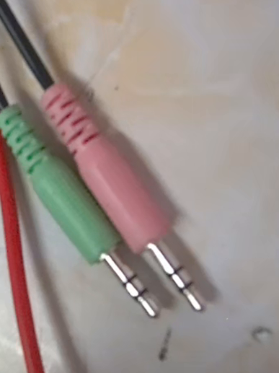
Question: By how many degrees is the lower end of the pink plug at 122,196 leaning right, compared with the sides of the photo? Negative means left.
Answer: 35

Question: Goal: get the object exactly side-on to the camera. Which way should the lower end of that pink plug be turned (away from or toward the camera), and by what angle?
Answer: 0°.

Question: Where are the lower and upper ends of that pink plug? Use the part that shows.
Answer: 201,310 and 47,88

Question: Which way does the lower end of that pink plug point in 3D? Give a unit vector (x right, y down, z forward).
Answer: (0.59, 0.81, 0.00)

